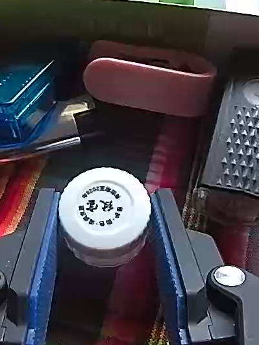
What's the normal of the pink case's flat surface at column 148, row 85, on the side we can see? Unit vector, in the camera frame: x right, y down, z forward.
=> x=-0.13, y=0.63, z=-0.77
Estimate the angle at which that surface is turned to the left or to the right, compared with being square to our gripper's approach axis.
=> 11 degrees to the left
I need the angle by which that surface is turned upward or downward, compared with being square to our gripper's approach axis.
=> 15 degrees downward
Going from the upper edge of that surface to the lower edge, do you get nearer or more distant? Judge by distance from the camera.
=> more distant
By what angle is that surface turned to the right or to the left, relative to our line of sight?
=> 5 degrees to the left
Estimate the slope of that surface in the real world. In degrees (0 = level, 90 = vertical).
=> 69 degrees
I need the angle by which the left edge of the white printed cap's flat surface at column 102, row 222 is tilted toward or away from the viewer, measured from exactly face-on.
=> 4 degrees away from the viewer
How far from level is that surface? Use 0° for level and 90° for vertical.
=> 1 degree
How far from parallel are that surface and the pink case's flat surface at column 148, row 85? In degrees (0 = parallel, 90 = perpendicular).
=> 68 degrees
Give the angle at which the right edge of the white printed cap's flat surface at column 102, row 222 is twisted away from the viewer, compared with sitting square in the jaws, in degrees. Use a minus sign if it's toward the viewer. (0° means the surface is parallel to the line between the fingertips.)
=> -4
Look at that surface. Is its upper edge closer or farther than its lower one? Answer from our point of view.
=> farther
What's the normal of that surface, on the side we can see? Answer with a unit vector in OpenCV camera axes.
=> x=-0.01, y=-0.48, z=-0.88
